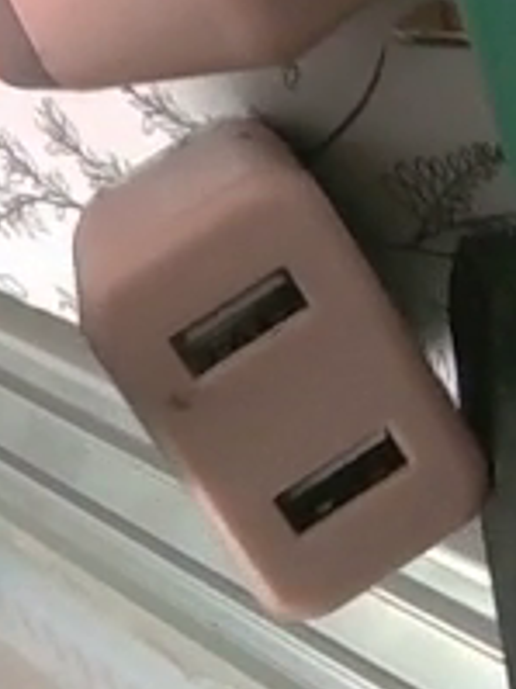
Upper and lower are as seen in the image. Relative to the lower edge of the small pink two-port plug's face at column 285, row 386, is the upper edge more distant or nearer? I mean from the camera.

Nearer.

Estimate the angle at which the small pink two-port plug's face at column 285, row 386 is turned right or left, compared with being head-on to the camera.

Left by 1°.

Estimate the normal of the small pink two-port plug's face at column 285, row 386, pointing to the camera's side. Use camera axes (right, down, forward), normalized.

x=-0.03, y=0.38, z=-0.93

